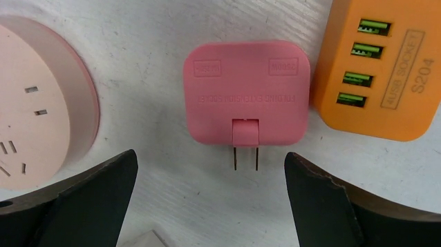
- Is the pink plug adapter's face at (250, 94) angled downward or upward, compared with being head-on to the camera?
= down
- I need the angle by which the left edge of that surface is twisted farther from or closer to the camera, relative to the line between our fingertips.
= 8° farther
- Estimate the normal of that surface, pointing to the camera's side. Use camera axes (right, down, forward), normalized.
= [-0.14, 0.31, -0.94]
